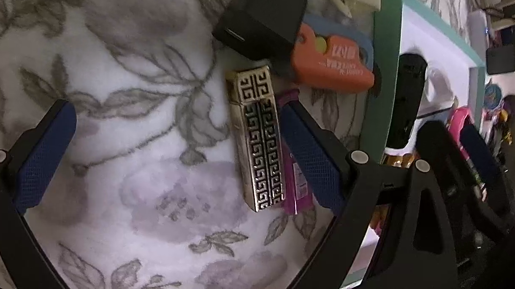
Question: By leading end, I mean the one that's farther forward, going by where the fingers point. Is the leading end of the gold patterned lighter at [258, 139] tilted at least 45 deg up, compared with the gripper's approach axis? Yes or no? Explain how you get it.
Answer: Ends: upper [247, 69]; lower [265, 210]
Axis, lower to upper (right, down, forward): [-0.15, -0.94, -0.31]
Fingers: [-0.28, -0.64, 0.71]
Result: yes

